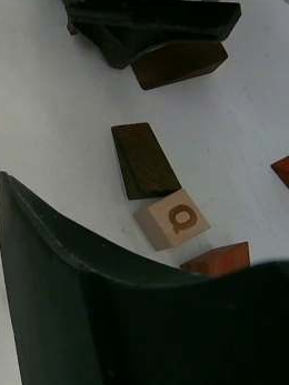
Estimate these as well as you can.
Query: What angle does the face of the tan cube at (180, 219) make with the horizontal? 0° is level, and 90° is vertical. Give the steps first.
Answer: Normal (right, down, forward): (0.33, -0.23, -0.91)
Up: (0.33, -0.23, -0.92)
Result: 0°
